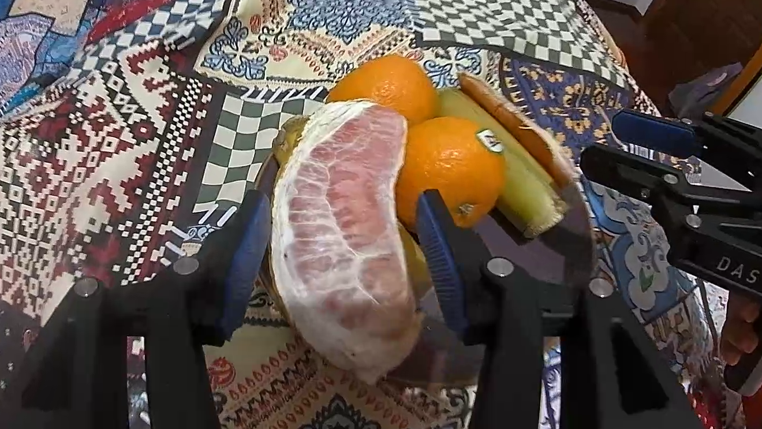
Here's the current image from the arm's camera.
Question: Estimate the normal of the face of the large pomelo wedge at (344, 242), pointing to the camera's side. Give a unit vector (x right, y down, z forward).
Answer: x=0.12, y=-0.33, z=-0.94

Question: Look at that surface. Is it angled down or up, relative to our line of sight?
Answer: Up

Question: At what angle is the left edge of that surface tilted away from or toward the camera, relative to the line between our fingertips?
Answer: Toward the camera by 1 degree

